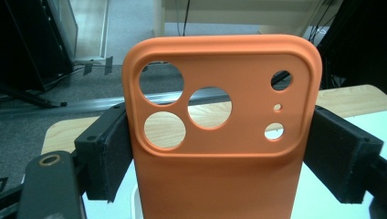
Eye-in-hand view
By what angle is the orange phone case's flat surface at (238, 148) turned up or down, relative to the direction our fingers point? Down by 5°.
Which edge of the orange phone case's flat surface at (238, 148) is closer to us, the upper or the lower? Upper.
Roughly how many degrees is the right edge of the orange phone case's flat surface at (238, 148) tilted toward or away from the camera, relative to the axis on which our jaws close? 0°.
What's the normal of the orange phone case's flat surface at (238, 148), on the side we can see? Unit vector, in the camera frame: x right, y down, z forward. x=-0.01, y=0.38, z=-0.93
